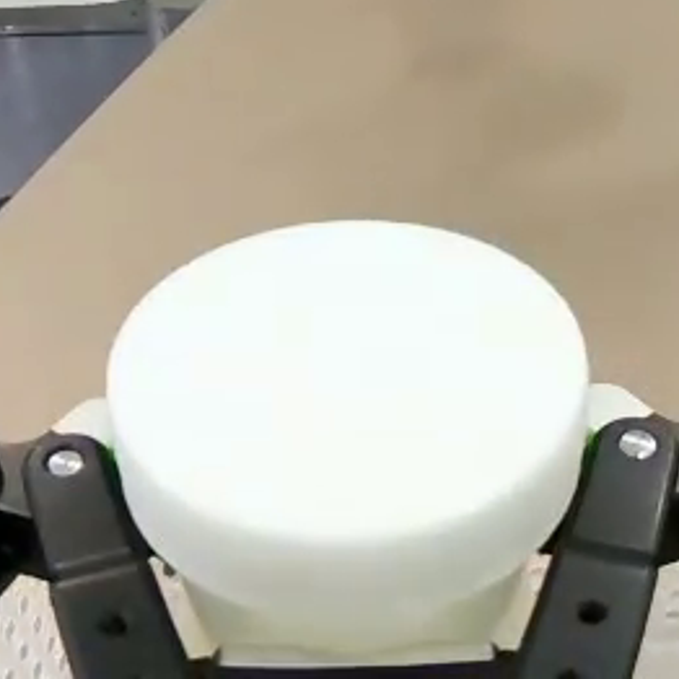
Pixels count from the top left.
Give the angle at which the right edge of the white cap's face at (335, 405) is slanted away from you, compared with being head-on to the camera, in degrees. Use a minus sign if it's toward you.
-6
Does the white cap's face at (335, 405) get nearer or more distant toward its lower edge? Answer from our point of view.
Nearer
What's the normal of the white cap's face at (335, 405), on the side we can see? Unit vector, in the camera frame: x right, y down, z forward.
x=-0.08, y=-0.71, z=-0.70
